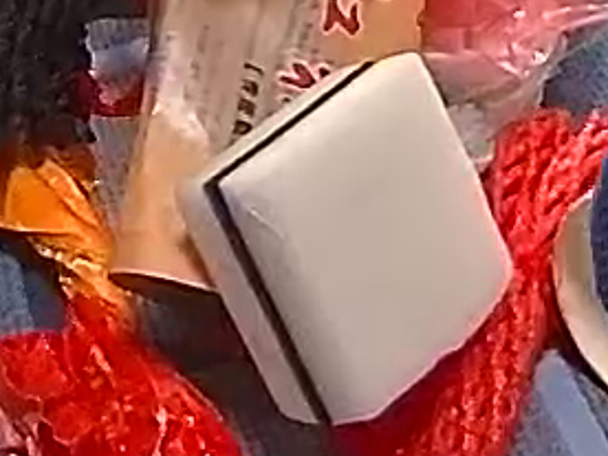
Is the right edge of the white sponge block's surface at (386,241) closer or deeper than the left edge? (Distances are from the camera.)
Deeper
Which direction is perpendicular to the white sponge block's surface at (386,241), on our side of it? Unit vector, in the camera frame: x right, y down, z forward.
[0.61, -0.06, -0.79]
